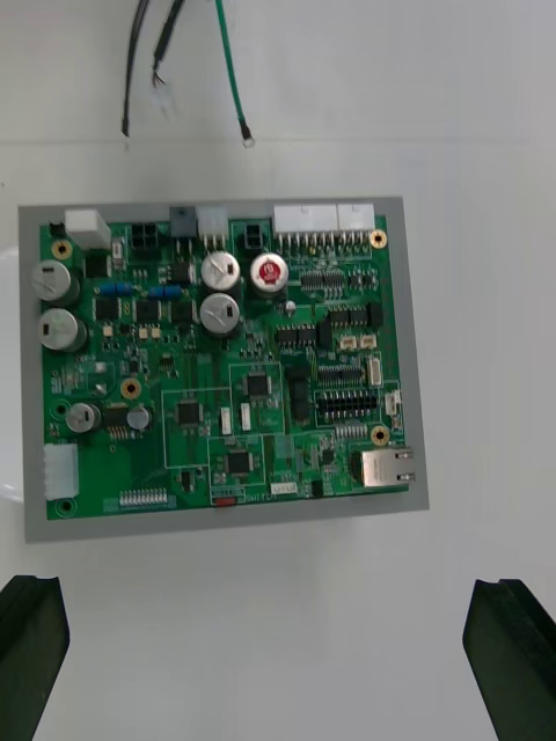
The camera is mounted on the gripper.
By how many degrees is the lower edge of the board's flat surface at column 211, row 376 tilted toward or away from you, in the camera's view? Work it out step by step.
Normal (right, down, forward): x=0.08, y=-0.04, z=-1.00
Result: Toward me by 1 degree
